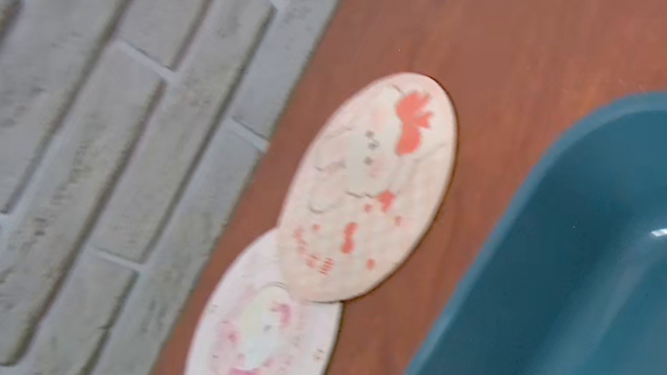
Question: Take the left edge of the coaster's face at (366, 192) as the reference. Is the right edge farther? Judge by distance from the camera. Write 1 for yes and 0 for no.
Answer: 0

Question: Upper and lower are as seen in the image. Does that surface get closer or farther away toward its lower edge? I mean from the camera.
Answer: Closer

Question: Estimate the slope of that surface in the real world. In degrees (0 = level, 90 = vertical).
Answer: 1 degree

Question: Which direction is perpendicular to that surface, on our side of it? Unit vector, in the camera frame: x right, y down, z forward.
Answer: (-0.75, -0.47, -0.46)

